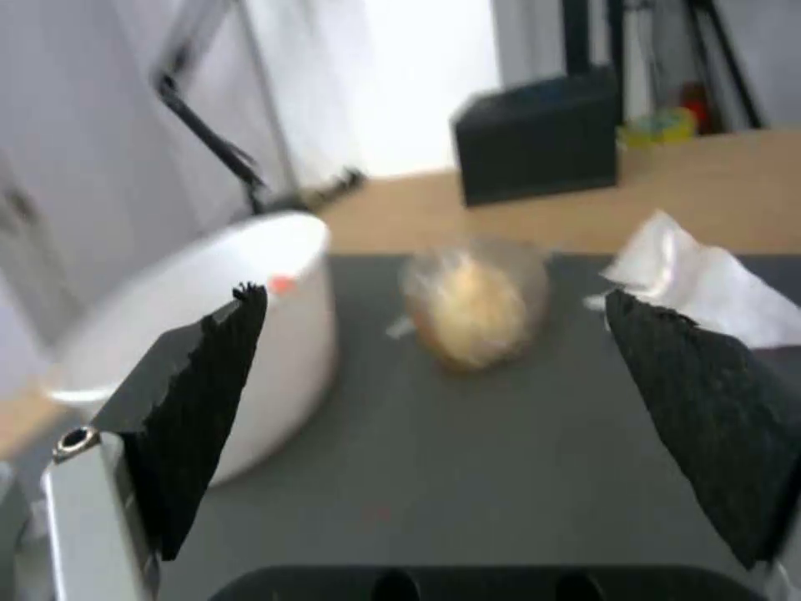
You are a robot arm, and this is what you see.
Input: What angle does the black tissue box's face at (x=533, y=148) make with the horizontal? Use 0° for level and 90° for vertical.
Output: 88 degrees
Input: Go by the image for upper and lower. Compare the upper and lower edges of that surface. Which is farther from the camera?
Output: the lower edge
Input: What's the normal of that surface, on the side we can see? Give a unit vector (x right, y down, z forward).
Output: [-0.38, 0.52, -0.76]
